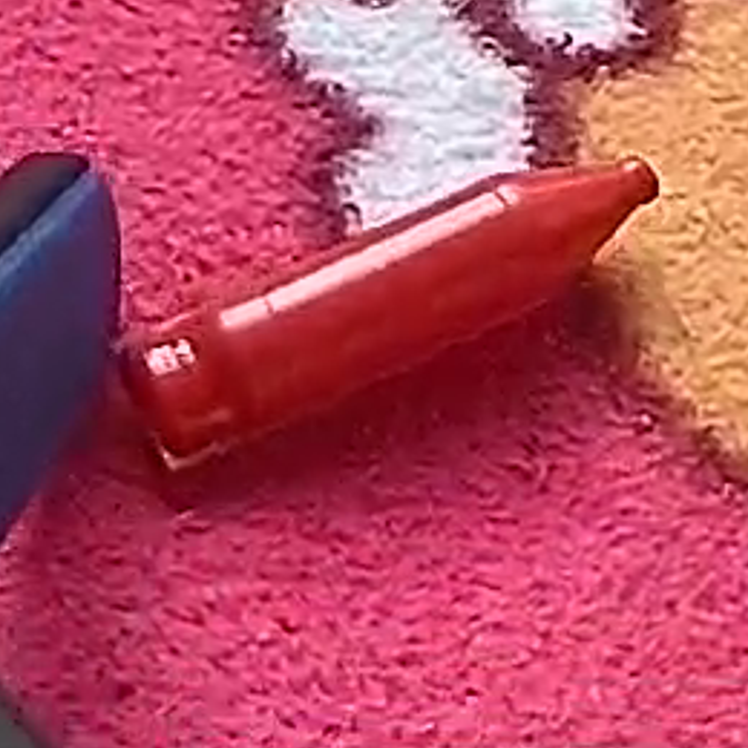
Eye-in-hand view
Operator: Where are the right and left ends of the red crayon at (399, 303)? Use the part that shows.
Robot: (658, 175) and (138, 424)
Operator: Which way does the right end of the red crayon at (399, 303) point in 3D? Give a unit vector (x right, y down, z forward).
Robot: (0.85, -0.43, 0.31)
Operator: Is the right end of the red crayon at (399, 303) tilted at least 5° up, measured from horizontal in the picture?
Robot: yes
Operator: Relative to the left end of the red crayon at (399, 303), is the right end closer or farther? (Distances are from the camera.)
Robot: farther
